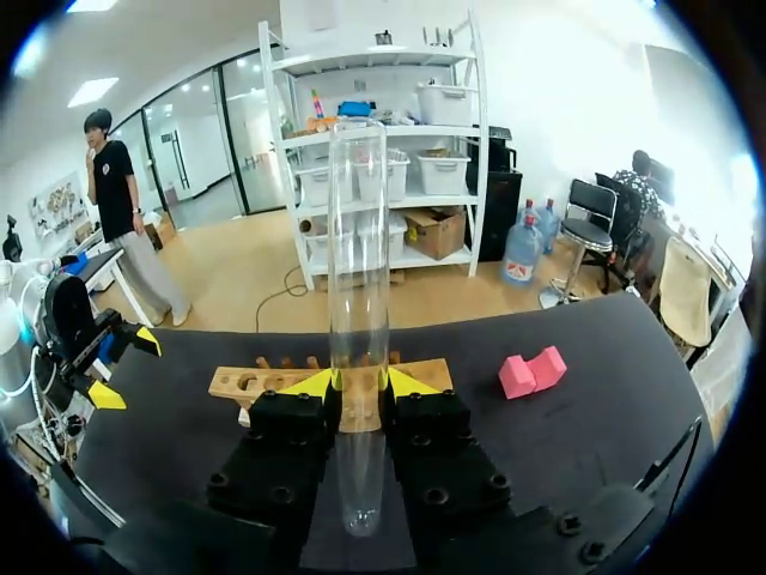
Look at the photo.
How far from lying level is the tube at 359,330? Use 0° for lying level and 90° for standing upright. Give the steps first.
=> Ends: upper 358,118; lower 365,536
Axis, lower to upper (right, down, forward): (-0.02, -1.00, 0.04)
Up: (-0.04, -0.78, -0.62)
Result: 50 degrees
